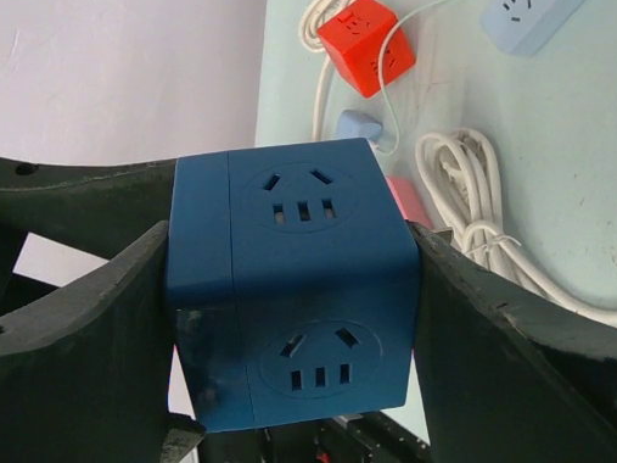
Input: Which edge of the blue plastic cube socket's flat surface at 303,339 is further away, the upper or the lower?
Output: Lower.
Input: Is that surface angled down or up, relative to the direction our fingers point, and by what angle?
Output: Up by 23°.
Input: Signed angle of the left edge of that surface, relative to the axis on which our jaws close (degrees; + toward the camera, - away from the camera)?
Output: 7
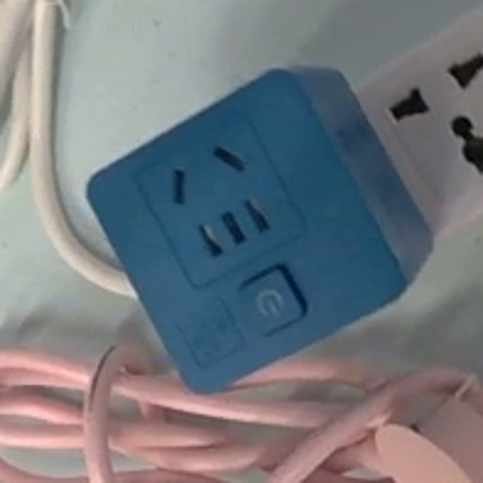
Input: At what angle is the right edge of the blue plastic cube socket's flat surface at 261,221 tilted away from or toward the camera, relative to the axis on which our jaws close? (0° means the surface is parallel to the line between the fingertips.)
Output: Toward by 18°.
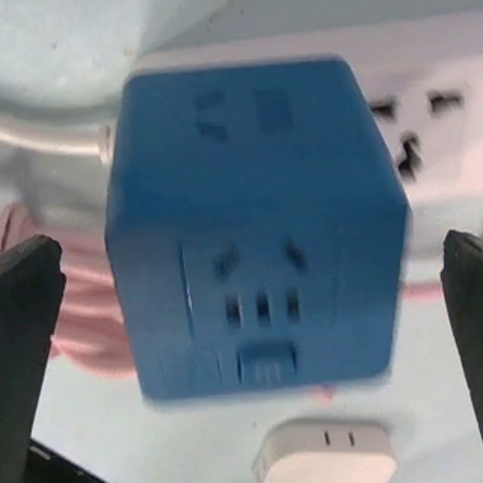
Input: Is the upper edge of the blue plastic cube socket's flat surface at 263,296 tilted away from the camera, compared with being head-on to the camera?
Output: No.
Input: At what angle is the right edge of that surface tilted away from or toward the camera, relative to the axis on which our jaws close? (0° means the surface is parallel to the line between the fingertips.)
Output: Away by 6°.
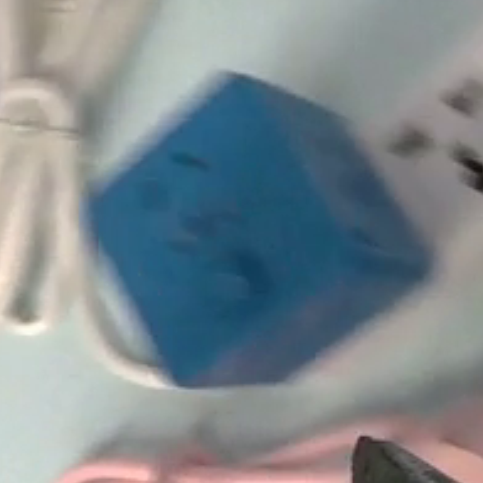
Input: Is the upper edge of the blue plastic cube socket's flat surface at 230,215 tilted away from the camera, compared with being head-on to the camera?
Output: Yes.
